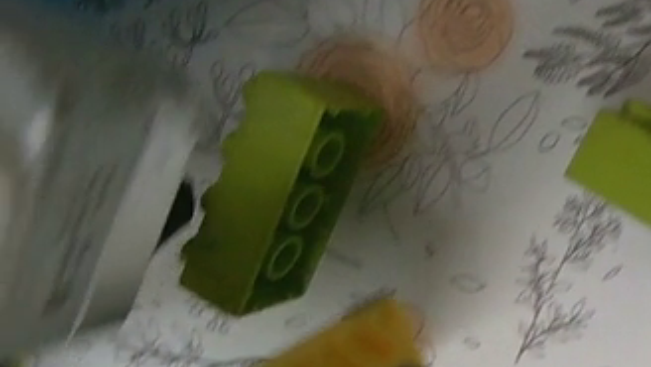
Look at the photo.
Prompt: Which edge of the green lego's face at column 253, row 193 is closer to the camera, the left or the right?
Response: The right edge

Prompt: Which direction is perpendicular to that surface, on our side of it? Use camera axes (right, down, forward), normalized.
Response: x=-0.51, y=0.06, z=-0.86

